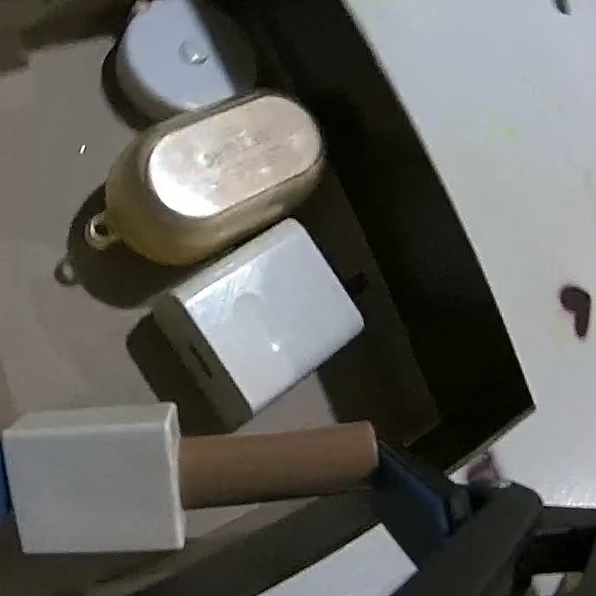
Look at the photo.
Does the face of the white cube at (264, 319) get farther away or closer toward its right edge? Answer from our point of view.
Farther away
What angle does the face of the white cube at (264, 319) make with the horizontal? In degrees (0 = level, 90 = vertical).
1 degree
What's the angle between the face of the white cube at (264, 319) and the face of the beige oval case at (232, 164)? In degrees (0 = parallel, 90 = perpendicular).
2 degrees
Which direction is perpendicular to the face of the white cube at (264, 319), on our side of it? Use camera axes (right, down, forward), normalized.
(0.47, -0.24, -0.85)
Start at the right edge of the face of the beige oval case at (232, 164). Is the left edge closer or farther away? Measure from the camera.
Closer
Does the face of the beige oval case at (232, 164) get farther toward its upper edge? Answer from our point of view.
Yes
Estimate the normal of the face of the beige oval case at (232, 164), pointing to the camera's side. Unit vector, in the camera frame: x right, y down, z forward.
(0.44, -0.23, -0.87)
